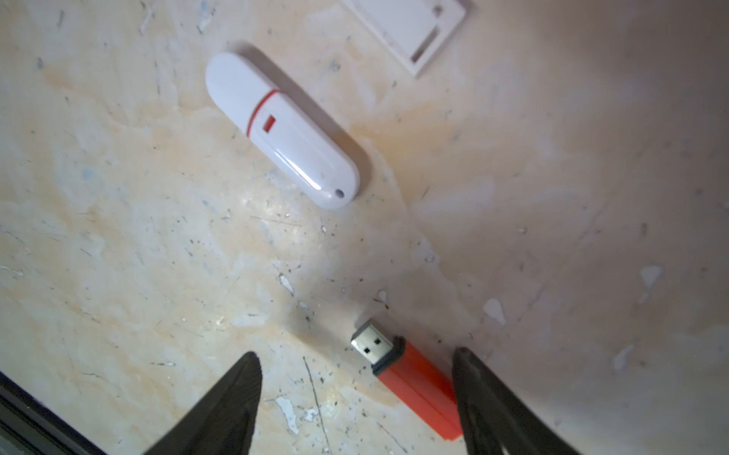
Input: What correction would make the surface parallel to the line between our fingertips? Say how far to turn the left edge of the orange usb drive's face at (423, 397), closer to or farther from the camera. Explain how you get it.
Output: Normal (right, down, forward): [-0.19, 0.27, -0.94]
Line between the fingertips: [1.00, 0.01, 0.03]
Result: Turn it closer to the camera by 13°.
